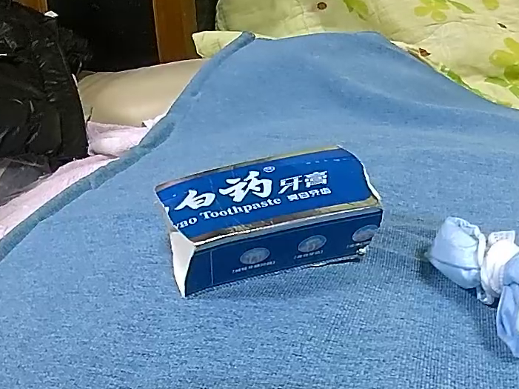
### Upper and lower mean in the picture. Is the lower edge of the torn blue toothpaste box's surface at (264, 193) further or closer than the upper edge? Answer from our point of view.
Closer

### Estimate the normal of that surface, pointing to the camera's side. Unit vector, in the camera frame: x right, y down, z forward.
x=-0.06, y=-0.81, z=-0.58

